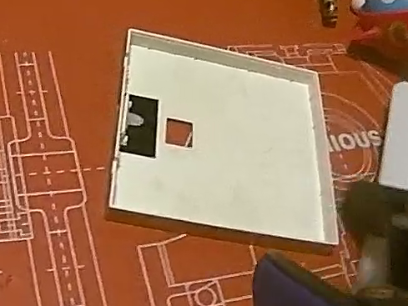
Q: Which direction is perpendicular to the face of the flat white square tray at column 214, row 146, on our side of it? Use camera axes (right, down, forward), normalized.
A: x=0.32, y=-0.54, z=-0.78
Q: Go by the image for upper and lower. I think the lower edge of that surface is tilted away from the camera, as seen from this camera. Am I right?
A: no
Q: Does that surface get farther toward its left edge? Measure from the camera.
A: no
